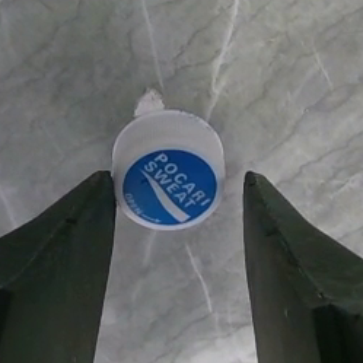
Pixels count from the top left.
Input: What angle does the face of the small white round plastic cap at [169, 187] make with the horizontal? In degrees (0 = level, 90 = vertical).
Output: 10 degrees
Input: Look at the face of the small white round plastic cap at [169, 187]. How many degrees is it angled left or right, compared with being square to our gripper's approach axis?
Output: 7 degrees right
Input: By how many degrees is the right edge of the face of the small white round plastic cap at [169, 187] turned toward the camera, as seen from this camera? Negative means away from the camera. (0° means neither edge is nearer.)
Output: -4
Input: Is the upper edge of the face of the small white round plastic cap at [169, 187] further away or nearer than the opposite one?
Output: nearer
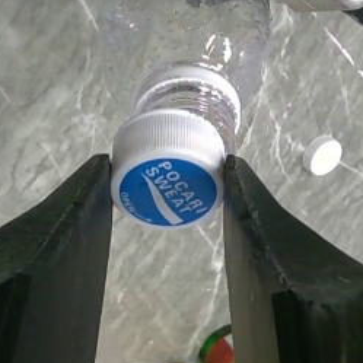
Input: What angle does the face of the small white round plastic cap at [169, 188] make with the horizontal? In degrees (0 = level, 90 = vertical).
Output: 30 degrees
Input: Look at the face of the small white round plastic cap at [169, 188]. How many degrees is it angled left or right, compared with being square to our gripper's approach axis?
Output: 0 degrees
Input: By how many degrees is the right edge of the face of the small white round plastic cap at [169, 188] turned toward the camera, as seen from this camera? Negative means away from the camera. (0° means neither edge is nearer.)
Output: 3
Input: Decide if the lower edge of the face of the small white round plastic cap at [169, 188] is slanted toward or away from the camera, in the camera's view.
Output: away
